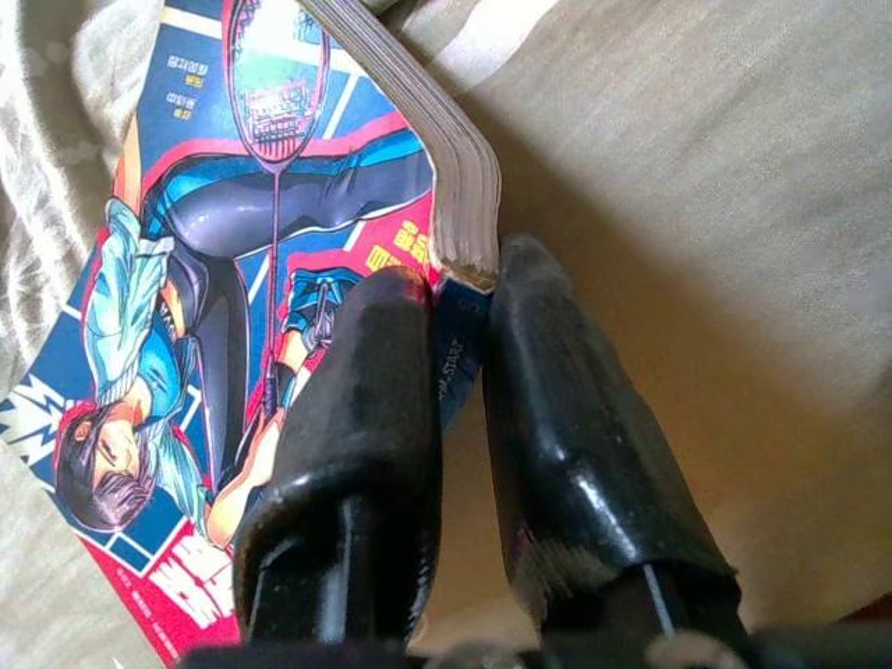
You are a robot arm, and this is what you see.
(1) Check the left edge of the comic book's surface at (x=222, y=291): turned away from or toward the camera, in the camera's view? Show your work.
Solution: Normal (right, down, forward): x=-0.53, y=0.08, z=-0.84
Result: away
